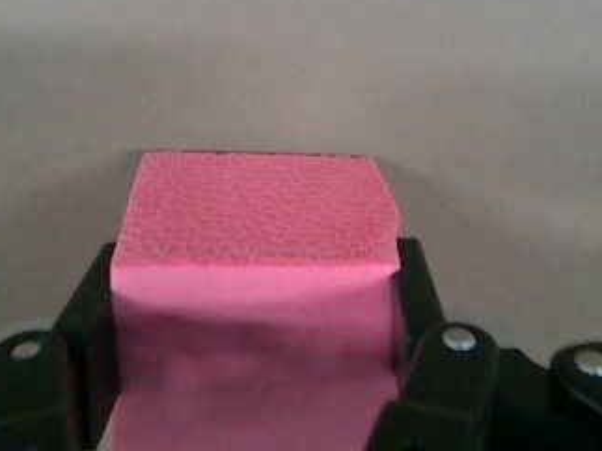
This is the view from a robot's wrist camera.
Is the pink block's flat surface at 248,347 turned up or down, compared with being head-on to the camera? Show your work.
Normal (right, down, forward): [0.08, 0.43, -0.90]
Result: down

